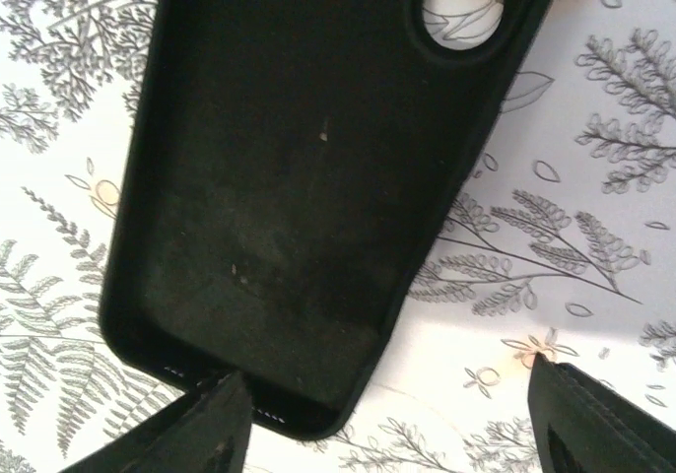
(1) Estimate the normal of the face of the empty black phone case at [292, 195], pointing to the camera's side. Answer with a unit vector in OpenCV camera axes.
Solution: (-0.26, 0.31, -0.91)
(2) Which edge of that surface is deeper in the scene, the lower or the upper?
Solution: lower
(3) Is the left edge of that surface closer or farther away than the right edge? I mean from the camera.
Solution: farther away
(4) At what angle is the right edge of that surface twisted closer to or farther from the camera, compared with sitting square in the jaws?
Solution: closer by 7°
